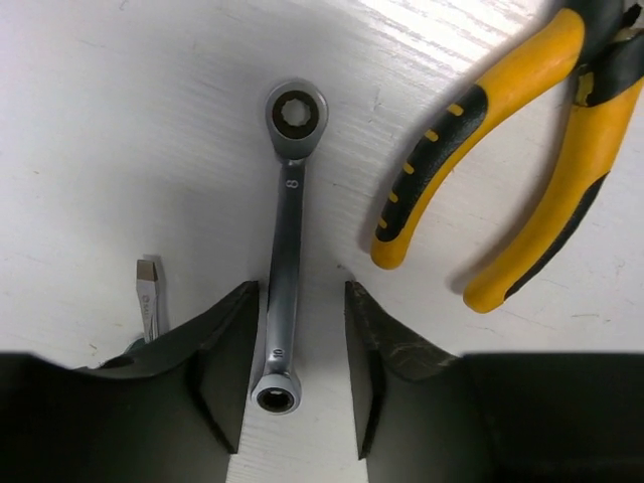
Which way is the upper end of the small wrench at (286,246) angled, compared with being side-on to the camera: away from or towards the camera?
towards
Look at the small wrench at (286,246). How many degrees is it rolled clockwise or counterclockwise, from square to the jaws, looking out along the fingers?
clockwise by 6°
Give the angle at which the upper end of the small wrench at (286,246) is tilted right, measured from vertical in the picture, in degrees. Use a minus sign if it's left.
4
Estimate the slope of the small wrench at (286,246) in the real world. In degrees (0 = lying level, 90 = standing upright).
2°
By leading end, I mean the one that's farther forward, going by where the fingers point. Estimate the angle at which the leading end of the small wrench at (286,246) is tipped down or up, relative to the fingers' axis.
up by 66°
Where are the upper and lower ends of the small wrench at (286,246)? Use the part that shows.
(299,80) and (274,413)
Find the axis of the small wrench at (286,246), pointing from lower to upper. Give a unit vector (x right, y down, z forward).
x=0.11, y=-0.89, z=-0.44
